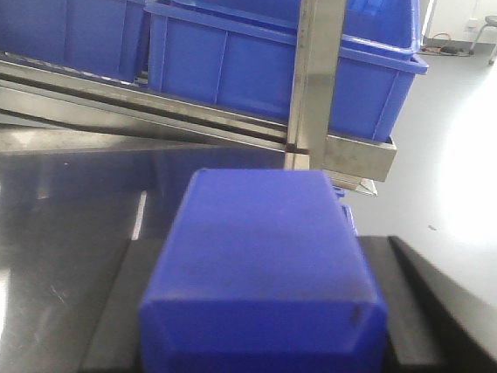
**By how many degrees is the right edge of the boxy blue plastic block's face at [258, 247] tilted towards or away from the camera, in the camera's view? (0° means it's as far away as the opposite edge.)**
Towards the camera by 2 deg

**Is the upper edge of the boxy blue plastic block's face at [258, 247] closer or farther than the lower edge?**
Farther

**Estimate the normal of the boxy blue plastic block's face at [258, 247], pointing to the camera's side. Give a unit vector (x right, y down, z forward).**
(-0.03, -0.90, -0.44)

